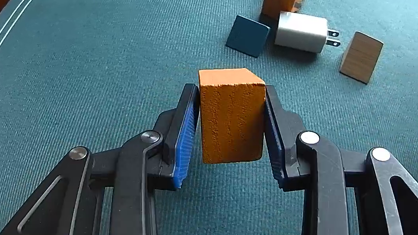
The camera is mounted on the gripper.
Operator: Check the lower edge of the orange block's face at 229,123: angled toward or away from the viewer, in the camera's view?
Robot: away from the viewer
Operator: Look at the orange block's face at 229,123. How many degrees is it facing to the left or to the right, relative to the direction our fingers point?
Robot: to the right by 5 degrees
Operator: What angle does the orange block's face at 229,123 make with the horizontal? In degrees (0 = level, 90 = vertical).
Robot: 45 degrees
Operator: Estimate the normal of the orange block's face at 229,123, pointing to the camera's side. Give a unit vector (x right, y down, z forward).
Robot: [0.02, 0.36, -0.93]
